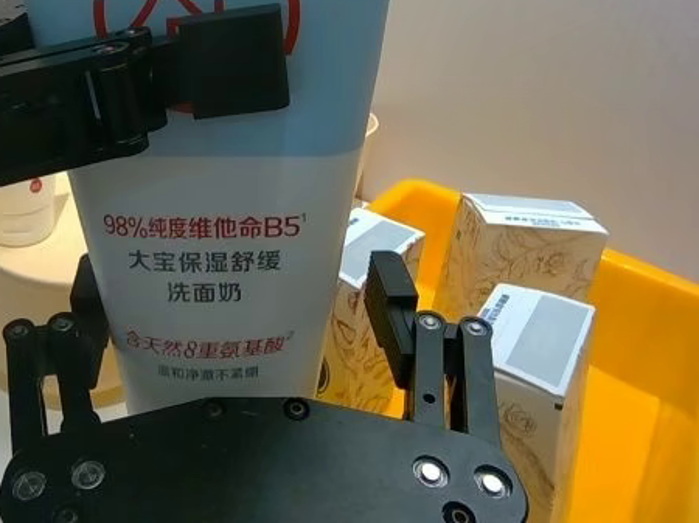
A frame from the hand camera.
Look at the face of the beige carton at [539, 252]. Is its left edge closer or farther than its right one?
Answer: closer
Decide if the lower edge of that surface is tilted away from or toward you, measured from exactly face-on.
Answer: away
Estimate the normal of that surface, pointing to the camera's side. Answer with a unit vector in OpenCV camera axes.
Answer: (0.17, 0.54, -0.83)
